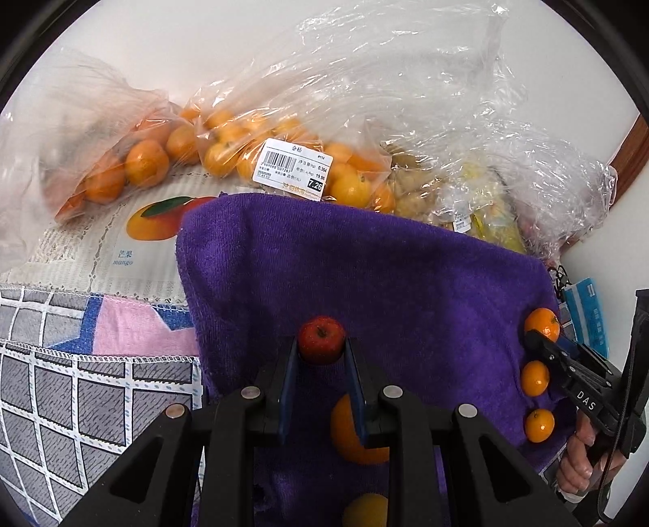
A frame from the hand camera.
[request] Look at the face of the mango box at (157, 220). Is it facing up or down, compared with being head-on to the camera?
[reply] up
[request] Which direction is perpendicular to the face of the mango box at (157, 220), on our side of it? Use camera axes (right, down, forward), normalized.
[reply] x=0.31, y=-0.54, z=-0.79
